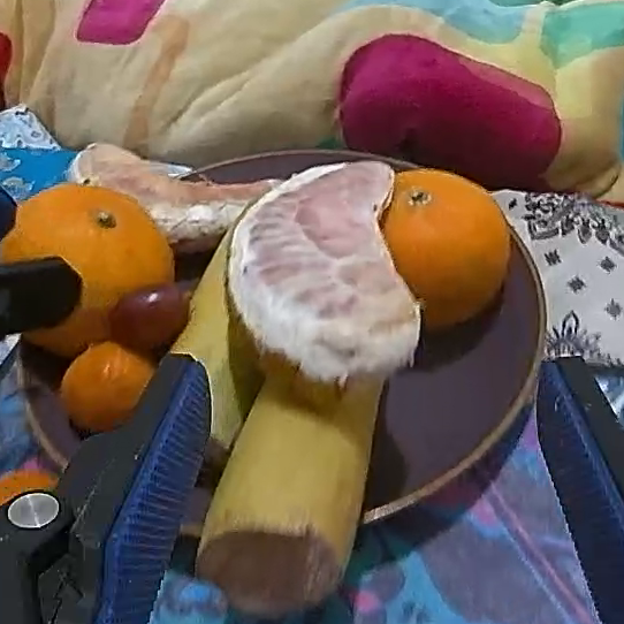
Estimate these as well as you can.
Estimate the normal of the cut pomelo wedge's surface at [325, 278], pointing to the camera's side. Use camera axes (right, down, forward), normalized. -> [-0.06, -0.78, -0.62]
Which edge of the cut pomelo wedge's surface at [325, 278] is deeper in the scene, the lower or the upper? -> the upper edge
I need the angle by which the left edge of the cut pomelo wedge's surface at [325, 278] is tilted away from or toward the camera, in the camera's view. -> away from the camera by 5 degrees
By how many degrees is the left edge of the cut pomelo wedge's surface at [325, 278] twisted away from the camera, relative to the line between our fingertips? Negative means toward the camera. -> 1
